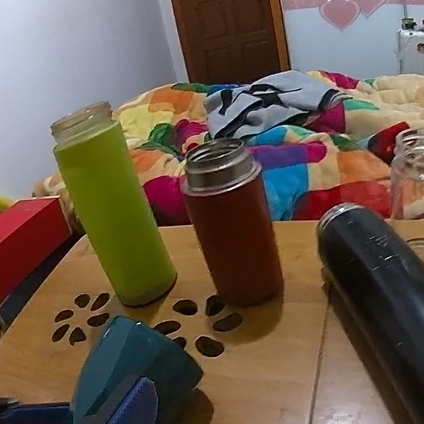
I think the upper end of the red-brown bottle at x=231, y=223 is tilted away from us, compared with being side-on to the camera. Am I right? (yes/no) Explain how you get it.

Ends: upper x=210, y=141; lower x=254, y=304
Axis, lower to upper (right, down, forward): x=-0.26, y=-0.87, z=-0.42
Result: No.

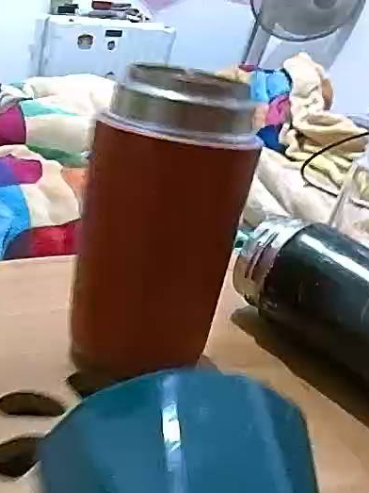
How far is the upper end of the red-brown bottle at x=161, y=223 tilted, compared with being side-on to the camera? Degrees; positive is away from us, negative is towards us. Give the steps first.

Ends: upper x=197, y=71; lower x=129, y=380
Axis, lower to upper (right, down, forward): x=0.20, y=-0.90, z=-0.38
Result: -22

